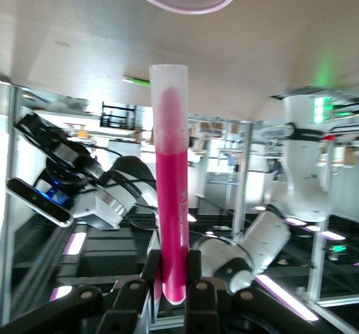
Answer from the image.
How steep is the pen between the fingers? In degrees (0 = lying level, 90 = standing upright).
70°
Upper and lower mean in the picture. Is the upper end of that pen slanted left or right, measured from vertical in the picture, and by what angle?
0°
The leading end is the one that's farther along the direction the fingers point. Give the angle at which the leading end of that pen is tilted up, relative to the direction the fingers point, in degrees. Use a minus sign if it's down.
-75
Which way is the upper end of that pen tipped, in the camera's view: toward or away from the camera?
toward the camera
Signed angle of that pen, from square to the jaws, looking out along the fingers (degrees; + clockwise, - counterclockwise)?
2
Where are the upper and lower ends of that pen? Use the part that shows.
(172, 64) and (174, 304)
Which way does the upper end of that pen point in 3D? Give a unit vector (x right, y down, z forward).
x=0.00, y=-0.93, z=-0.37
